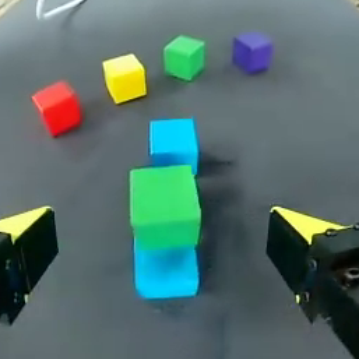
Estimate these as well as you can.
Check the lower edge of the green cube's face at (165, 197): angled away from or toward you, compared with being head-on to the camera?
toward
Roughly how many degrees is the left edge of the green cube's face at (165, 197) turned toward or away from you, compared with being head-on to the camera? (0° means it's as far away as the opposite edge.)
away by 6°
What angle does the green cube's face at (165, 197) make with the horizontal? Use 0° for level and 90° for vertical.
2°
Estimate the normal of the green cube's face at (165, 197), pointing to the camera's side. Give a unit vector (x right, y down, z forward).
[-0.05, -0.56, -0.83]
